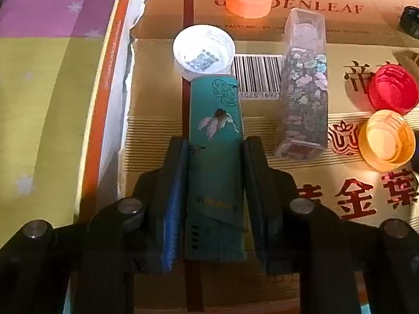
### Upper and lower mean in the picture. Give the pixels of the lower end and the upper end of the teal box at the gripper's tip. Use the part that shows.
(212, 261) and (216, 75)

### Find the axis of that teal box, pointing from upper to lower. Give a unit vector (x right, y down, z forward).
(-0.03, 0.91, -0.41)

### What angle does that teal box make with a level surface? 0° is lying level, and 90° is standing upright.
1°

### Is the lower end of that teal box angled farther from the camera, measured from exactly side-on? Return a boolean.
false

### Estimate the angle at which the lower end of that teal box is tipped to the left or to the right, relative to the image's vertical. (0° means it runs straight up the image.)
to the left by 1°

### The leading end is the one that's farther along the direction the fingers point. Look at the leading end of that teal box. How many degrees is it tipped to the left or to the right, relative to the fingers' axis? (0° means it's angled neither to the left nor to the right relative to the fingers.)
to the right by 1°

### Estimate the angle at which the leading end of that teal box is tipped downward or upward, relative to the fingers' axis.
upward by 34°

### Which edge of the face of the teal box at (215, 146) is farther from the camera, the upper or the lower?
the upper edge

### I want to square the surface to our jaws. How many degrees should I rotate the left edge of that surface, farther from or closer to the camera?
turn it closer to the camera by 4°

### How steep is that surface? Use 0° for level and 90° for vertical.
9°

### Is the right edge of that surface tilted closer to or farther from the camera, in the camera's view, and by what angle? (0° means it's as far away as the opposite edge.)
closer to the camera by 3°

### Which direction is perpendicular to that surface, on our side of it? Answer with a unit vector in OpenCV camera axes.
(-0.07, -0.44, -0.89)

